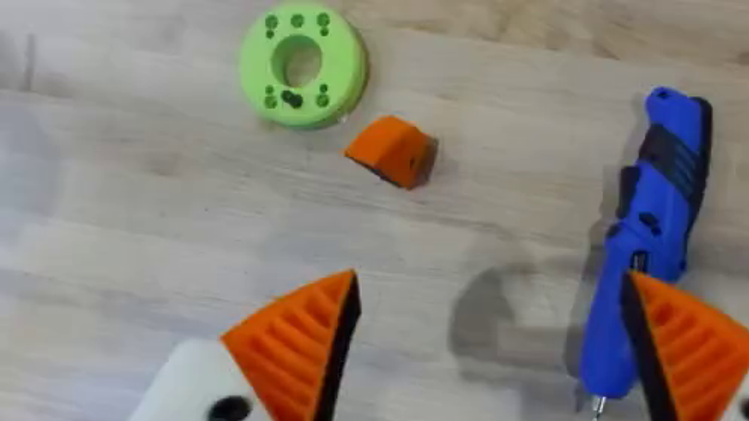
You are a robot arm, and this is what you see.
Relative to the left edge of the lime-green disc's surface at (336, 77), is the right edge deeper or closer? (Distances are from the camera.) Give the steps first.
Normal (right, down, forward): (-0.30, -0.10, -0.95)
Result: Closer.
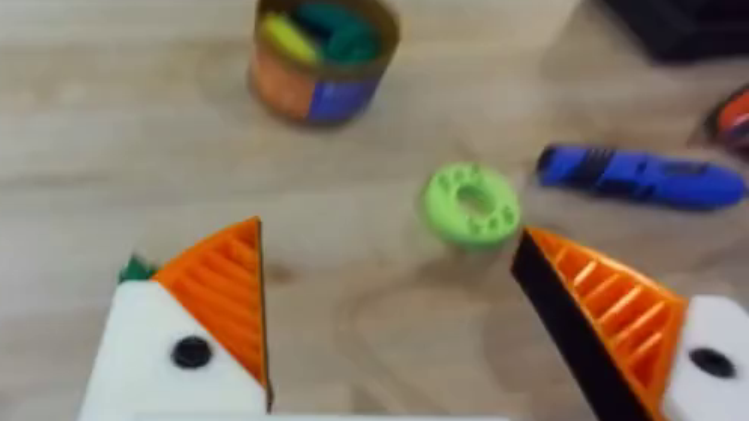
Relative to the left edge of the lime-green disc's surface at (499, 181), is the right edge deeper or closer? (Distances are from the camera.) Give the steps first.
Normal (right, down, forward): (0.27, -0.55, -0.79)
Result: Deeper.
